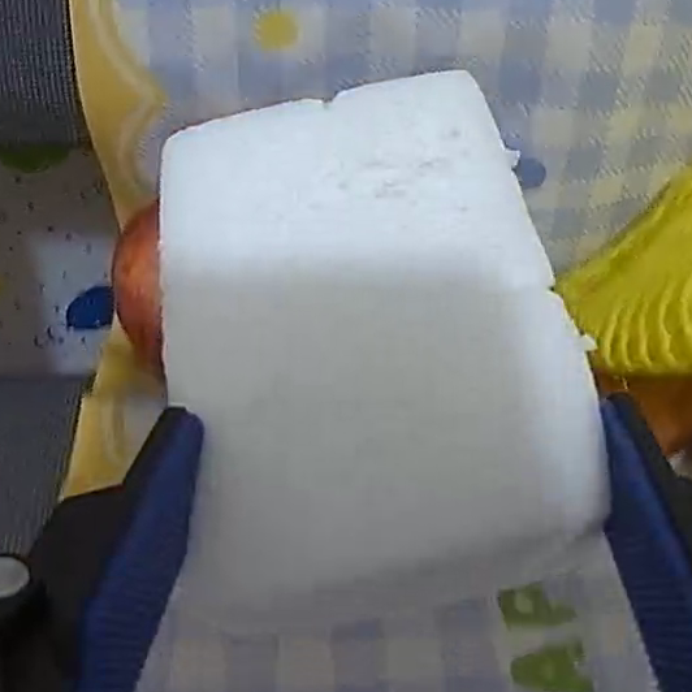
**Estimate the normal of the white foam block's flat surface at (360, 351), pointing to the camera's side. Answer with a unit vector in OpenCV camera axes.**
[-0.17, -0.49, -0.85]

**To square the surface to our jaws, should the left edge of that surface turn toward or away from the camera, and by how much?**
Turn it toward the camera by 8 deg.

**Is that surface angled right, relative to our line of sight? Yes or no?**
No.

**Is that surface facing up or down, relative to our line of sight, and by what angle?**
Up by 29 deg.

